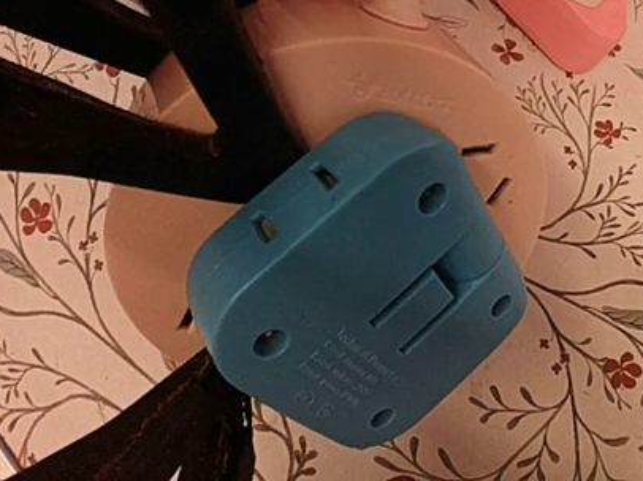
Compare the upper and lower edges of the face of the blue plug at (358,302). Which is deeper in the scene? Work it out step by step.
Normal (right, down, forward): x=0.41, y=0.49, z=-0.77
Result: The lower edge
